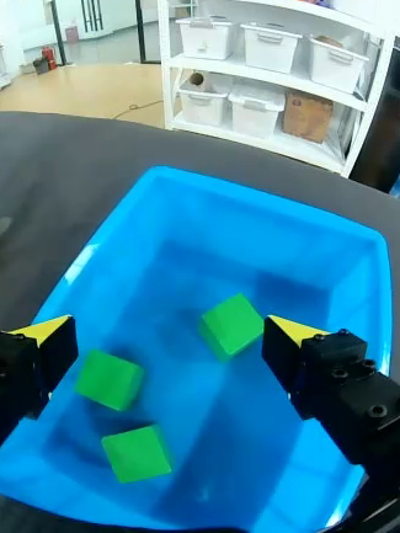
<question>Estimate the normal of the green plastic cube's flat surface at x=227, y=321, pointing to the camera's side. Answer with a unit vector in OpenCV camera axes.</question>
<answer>(0.06, -0.39, -0.92)</answer>
